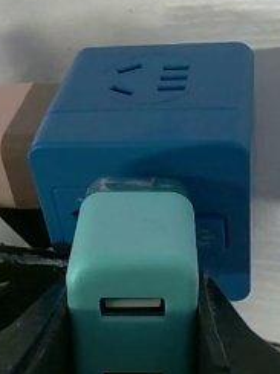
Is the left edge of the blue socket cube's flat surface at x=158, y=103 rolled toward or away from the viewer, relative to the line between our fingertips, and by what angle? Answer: 4° away.
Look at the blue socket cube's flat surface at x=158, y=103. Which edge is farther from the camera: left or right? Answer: Left.
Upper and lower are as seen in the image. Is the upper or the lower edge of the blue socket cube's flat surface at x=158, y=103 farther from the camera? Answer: Upper.
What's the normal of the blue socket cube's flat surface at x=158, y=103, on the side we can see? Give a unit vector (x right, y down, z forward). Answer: (-0.10, -0.78, -0.62)
